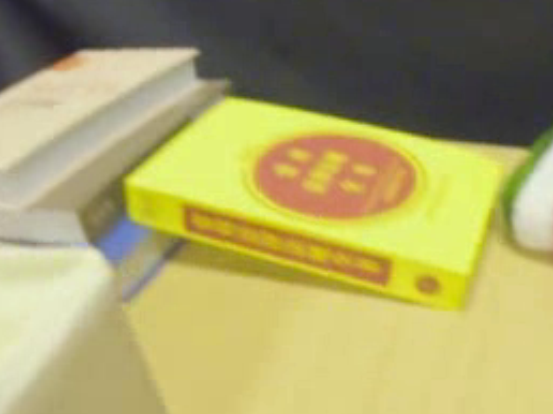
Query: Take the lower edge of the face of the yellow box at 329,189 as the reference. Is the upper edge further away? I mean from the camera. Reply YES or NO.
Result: YES
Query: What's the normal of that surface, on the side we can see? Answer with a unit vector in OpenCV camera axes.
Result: x=0.02, y=-0.81, z=-0.59
